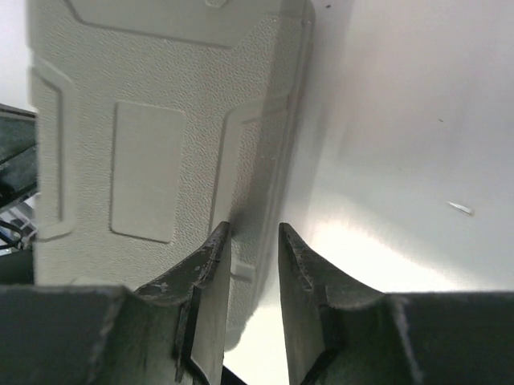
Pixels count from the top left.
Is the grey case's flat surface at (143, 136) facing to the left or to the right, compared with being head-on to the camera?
to the left
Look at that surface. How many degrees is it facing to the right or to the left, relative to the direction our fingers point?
7° to the left
